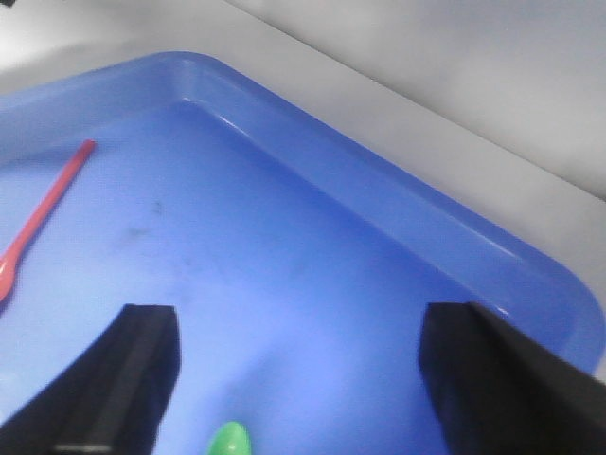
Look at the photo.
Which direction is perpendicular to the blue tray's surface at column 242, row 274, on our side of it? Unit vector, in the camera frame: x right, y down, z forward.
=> [0.12, -0.69, -0.71]
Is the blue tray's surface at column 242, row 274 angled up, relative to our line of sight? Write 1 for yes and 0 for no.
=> 1
